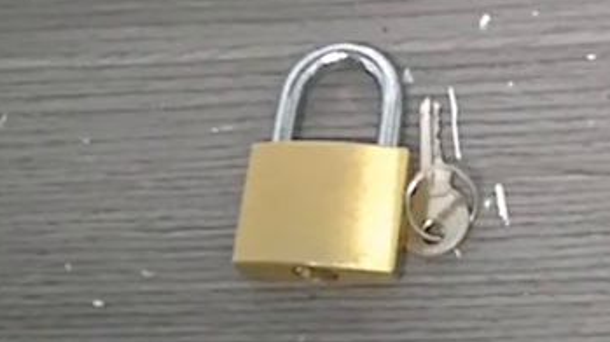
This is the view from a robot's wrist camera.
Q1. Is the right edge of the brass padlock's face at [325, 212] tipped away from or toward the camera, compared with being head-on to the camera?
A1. toward the camera

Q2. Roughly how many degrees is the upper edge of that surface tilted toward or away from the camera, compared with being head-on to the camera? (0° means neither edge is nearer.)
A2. away from the camera by 22°

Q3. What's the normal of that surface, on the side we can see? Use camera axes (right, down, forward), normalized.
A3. (-0.29, -0.39, -0.87)

